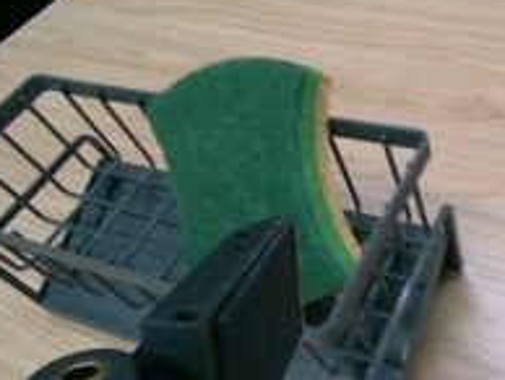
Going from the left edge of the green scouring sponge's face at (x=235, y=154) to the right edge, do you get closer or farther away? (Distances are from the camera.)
closer

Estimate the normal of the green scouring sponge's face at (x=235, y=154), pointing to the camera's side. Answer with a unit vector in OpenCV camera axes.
x=-0.59, y=0.03, z=-0.81

